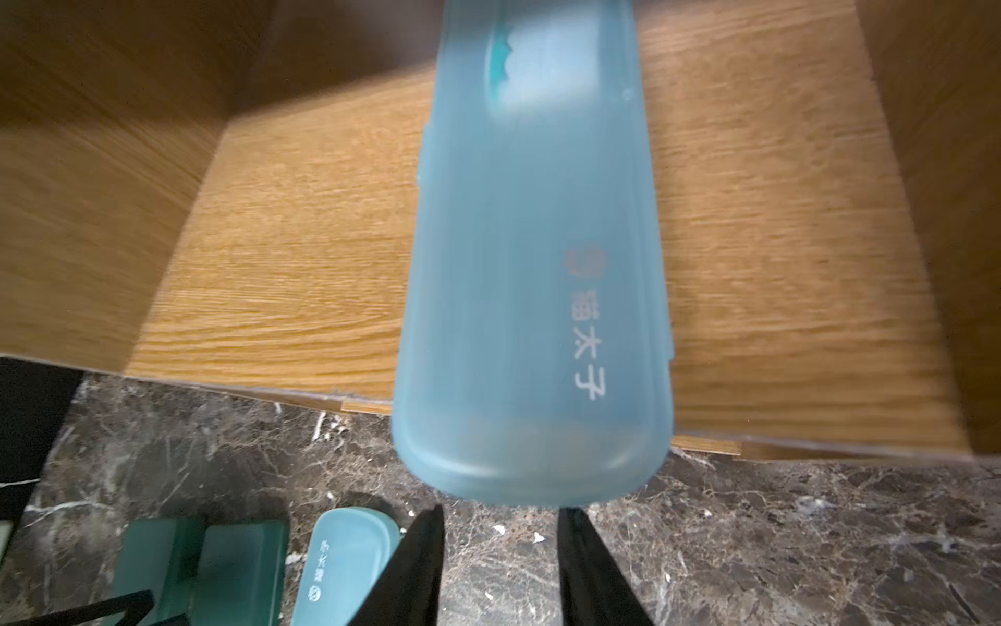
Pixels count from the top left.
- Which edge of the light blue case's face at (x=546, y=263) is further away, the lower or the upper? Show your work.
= Normal (right, down, forward): [-0.29, -0.34, -0.90]
Result: upper
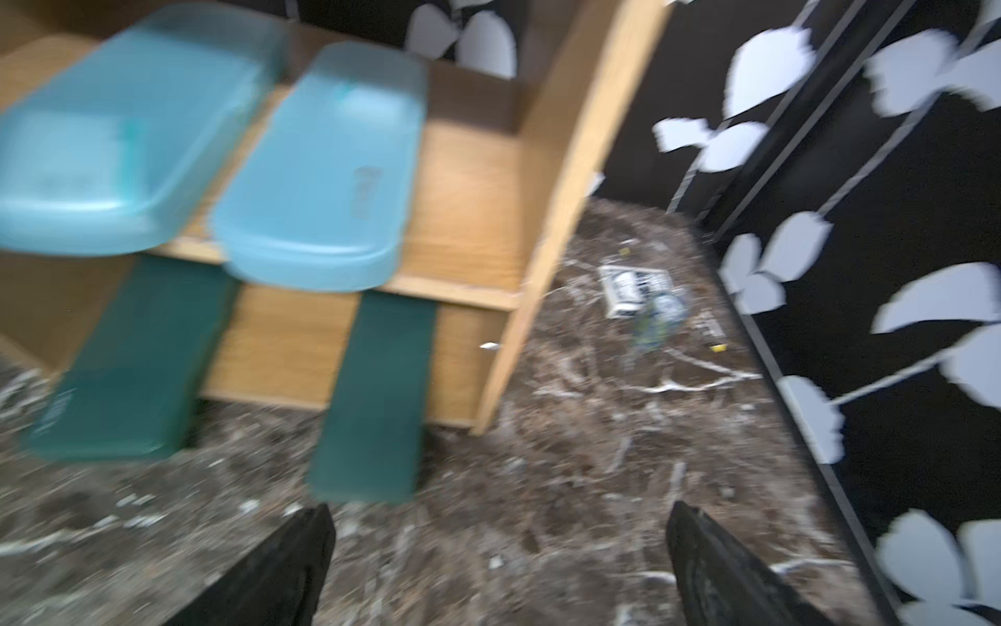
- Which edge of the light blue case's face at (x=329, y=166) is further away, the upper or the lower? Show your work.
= Normal (right, down, forward): [0.21, -0.60, -0.77]
Result: upper
